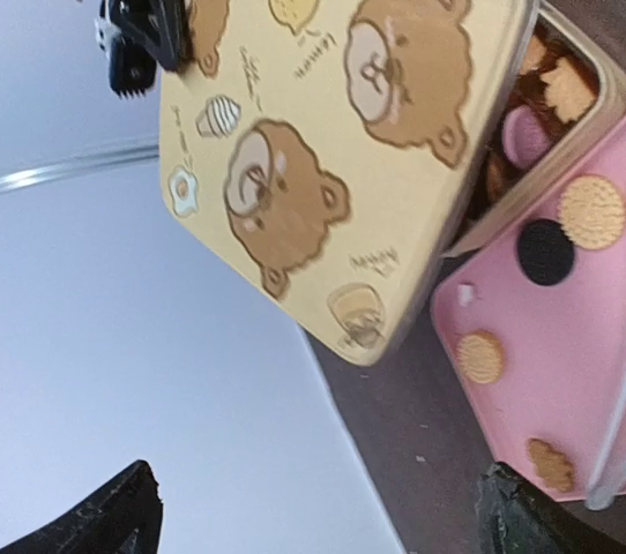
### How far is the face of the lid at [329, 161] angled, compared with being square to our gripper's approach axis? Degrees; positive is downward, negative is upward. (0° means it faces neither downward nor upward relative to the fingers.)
5

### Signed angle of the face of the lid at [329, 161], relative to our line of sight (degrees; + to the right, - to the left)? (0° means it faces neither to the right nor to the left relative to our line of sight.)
-38

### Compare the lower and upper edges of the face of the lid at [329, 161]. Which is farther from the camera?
lower

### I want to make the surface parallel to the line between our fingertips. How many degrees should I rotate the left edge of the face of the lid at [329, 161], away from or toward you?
turn it 39° toward me

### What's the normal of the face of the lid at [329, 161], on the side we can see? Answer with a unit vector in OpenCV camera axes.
x=-0.65, y=0.36, z=-0.68

